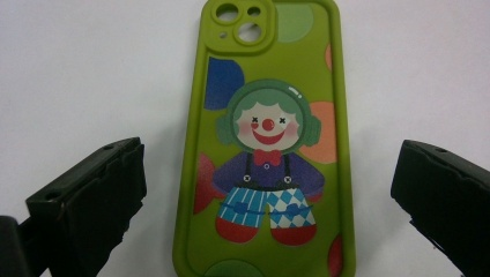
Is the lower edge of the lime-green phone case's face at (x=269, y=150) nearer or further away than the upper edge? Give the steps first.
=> Normal (right, down, forward): x=-0.04, y=-0.27, z=-0.96
Result: nearer
